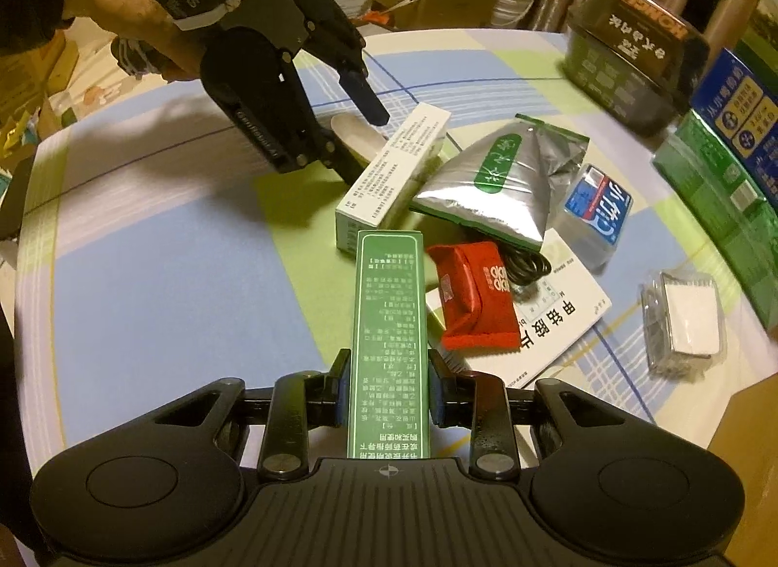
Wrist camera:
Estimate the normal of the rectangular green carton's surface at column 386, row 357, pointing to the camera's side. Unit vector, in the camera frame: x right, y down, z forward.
[0.00, -0.56, -0.83]

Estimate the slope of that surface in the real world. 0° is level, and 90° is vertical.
10°

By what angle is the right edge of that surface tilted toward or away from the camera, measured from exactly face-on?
0°

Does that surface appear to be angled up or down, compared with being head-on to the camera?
up

